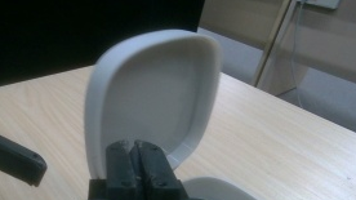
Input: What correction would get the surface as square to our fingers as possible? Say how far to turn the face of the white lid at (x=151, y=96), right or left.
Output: Turn it 38 degrees left.
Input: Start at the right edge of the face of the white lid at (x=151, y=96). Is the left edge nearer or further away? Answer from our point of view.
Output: Nearer.
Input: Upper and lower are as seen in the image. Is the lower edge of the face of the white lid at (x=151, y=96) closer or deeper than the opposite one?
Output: Deeper.
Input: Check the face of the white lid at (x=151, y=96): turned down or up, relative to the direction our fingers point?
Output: Down.
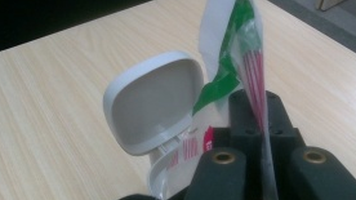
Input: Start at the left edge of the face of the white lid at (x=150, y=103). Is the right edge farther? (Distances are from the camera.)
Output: Yes.
